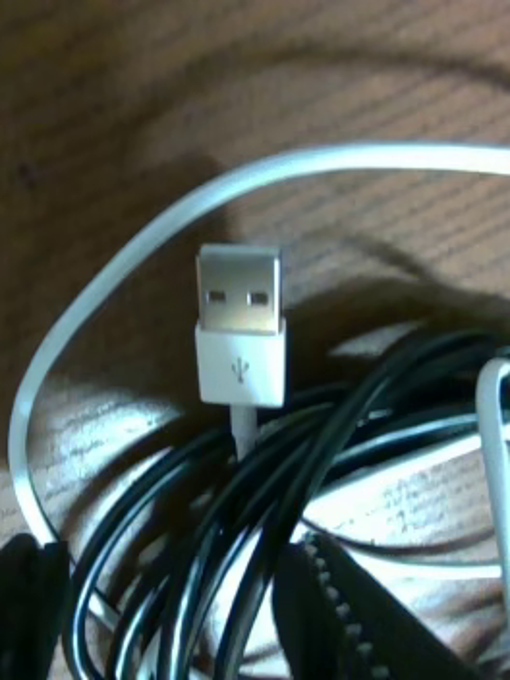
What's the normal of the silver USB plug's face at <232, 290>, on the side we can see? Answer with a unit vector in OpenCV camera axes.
(-0.09, 0.39, -0.91)

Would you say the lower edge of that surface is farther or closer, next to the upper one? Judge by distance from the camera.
farther

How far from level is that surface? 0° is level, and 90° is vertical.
20 degrees

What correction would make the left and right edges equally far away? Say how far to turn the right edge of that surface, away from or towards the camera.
turn it away from the camera by 7 degrees

